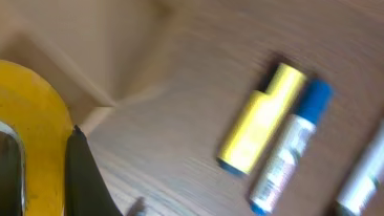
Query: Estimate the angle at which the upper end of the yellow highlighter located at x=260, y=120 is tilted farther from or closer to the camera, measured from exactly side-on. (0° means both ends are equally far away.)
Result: 4° farther from the camera.
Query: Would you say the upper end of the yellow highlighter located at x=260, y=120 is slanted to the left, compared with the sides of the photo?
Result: No.
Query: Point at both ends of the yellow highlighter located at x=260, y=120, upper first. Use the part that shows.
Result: x=294, y=68 and x=226, y=170
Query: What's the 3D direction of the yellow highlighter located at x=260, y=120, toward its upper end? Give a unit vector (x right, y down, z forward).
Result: x=0.54, y=-0.84, z=0.00
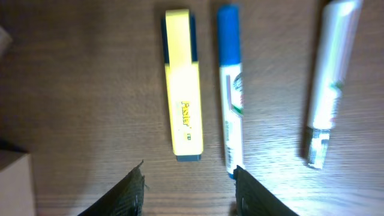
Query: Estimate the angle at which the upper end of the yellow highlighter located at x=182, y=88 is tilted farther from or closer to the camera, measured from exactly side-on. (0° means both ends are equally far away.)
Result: 17° closer to the camera.
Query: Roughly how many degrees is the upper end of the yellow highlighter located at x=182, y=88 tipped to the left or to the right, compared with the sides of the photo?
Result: 6° to the left.
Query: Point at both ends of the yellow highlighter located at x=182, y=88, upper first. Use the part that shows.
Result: x=175, y=9 and x=189, y=161
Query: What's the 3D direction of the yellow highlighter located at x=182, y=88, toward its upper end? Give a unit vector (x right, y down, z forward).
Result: x=-0.08, y=-0.93, z=-0.35
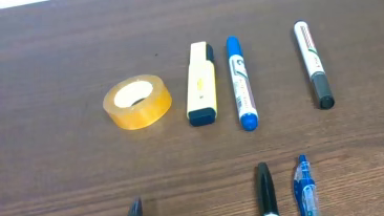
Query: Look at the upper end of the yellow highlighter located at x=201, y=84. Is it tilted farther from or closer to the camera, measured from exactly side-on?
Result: Farther from the camera.
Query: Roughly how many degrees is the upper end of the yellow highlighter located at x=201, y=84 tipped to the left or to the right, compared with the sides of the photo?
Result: 1° to the left.
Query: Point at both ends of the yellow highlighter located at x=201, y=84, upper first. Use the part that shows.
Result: x=201, y=41 and x=202, y=125
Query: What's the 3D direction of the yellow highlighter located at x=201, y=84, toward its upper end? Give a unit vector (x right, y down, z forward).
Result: x=0.03, y=-0.65, z=0.76
